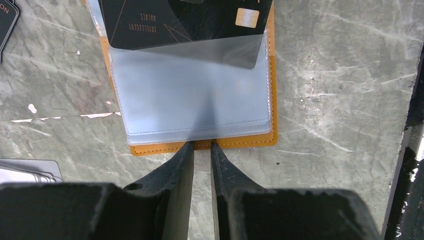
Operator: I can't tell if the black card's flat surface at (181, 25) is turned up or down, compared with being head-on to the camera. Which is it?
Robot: Down
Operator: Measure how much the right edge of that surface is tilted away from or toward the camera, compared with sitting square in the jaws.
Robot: Toward the camera by 4°
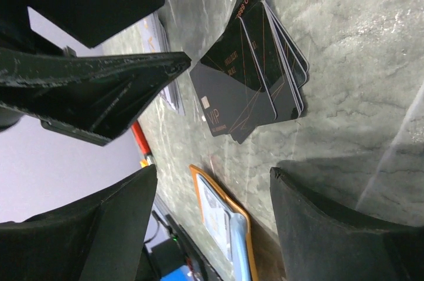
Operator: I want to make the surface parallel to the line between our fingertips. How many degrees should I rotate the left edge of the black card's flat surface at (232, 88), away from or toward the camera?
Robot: Turn it toward the camera by 58°
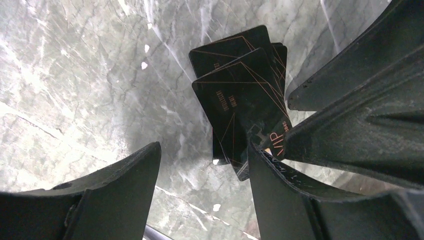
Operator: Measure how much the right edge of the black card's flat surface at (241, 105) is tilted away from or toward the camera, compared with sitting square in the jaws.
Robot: Away from the camera by 10°
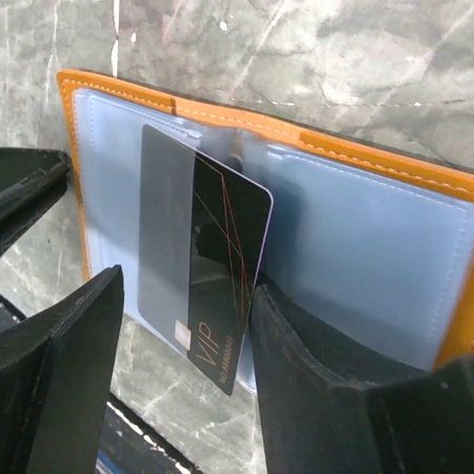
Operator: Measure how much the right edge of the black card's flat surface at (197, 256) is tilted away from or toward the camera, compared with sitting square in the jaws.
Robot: Toward the camera by 45°
